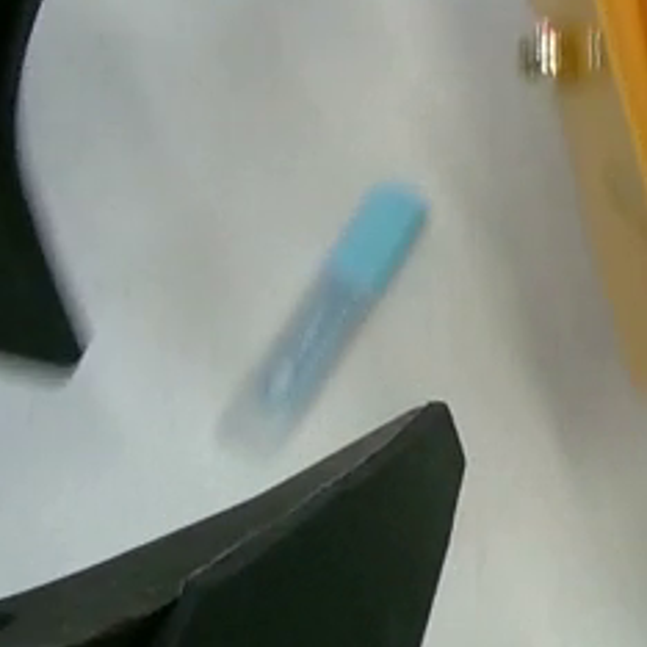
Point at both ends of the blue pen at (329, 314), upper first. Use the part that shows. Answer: (408, 188) and (247, 446)
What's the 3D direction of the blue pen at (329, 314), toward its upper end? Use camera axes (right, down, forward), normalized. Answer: x=0.51, y=-0.86, z=0.01
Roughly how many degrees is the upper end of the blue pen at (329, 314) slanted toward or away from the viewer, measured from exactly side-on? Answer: away by 1°
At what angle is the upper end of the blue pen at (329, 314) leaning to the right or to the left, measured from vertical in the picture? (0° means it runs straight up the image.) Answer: right by 32°
